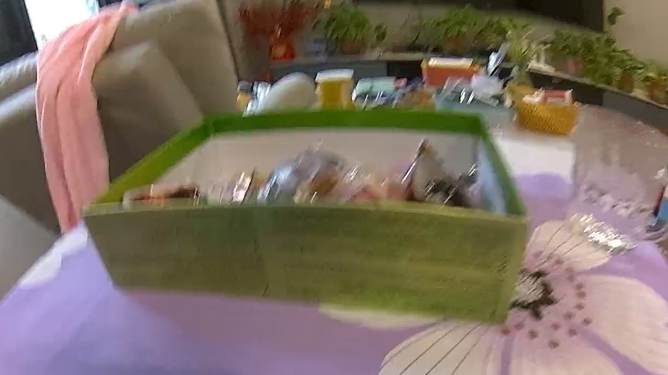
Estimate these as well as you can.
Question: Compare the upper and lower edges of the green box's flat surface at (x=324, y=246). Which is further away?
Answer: Lower.

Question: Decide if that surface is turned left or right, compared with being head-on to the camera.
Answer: Left.

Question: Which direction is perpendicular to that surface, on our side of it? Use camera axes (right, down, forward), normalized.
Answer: x=-0.19, y=0.43, z=-0.88

